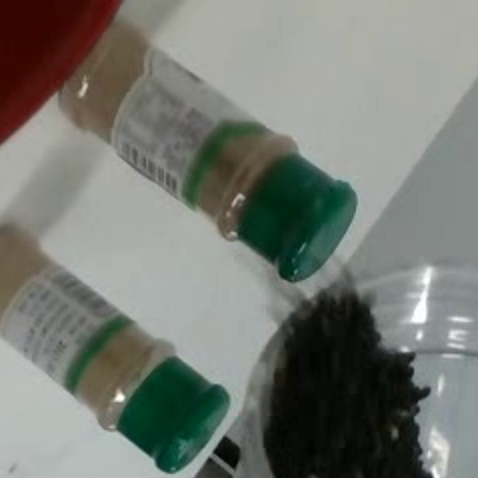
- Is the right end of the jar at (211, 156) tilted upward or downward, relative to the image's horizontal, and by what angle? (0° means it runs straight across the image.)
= downward by 37°
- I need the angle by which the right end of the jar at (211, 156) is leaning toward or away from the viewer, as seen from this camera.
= toward the viewer by 23°
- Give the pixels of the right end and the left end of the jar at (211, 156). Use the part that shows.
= (335, 249) and (80, 59)
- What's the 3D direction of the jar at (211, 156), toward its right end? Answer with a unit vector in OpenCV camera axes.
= [0.76, 0.56, -0.33]
